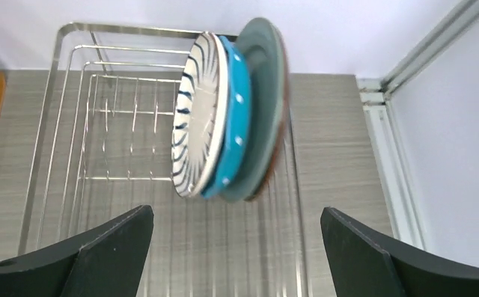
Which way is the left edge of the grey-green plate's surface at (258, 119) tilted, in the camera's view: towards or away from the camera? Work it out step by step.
Normal (right, down, forward): x=-0.92, y=-0.15, z=-0.37
Result: away from the camera
